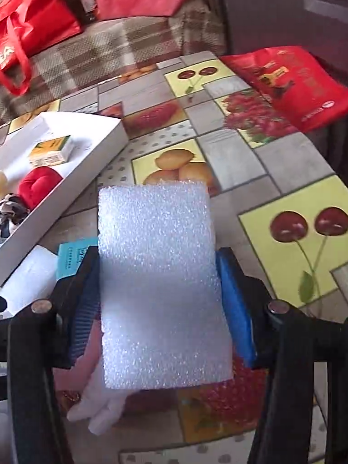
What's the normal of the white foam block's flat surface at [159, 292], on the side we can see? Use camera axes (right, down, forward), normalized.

(-0.01, -0.32, -0.95)

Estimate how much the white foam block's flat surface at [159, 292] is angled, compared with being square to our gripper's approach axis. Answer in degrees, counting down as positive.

-44

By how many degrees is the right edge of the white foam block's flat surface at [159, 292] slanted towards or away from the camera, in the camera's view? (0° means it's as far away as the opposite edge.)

3 degrees towards

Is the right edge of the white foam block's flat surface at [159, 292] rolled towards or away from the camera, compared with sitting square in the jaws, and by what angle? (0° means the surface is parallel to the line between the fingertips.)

4 degrees towards

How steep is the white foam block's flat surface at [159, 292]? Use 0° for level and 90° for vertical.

21 degrees

